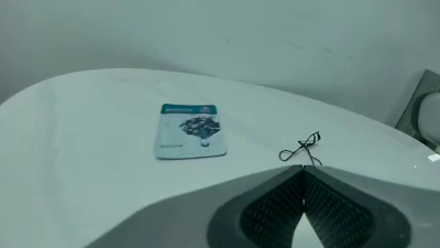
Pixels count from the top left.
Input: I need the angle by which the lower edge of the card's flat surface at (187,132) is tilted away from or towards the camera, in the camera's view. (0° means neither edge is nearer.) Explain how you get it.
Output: Normal (right, down, forward): (0.08, -0.77, -0.63)
Result: 48° towards
